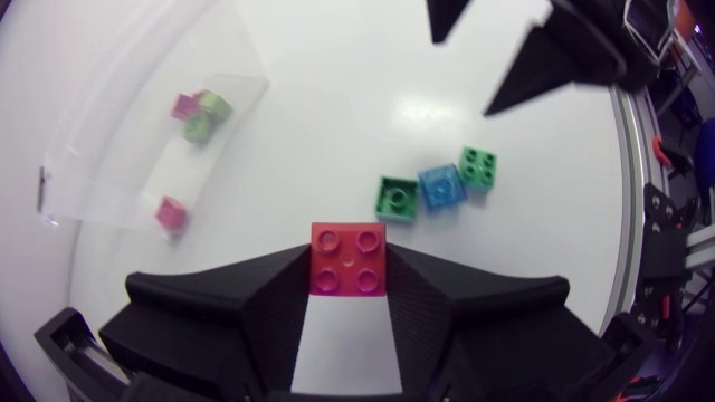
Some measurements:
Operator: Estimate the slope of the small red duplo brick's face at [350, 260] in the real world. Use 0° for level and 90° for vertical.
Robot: 12°
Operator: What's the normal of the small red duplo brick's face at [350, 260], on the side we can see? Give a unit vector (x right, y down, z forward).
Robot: x=0.01, y=-0.16, z=-0.99
